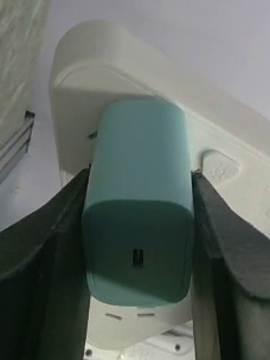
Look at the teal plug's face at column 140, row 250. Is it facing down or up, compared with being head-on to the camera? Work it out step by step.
Normal (right, down, forward): x=-0.06, y=0.61, z=-0.79
Result: Down

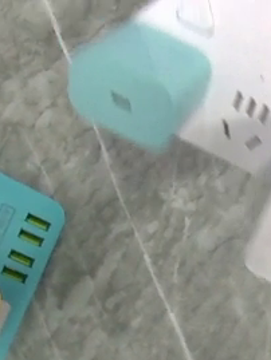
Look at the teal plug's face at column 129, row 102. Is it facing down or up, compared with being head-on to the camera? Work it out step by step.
Normal (right, down, forward): x=-0.46, y=0.41, z=-0.79
Result: Down

